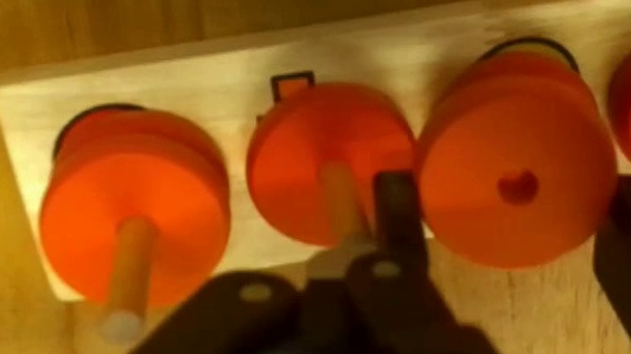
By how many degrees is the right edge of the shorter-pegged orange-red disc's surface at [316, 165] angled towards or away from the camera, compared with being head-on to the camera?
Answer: away from the camera by 6°
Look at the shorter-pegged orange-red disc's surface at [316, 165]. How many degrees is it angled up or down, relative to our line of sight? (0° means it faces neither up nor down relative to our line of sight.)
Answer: down by 25°
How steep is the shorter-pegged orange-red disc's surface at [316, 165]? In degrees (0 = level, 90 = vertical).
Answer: 2°
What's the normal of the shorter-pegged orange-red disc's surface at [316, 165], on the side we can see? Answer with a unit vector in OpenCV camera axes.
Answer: [0.09, 0.44, -0.89]
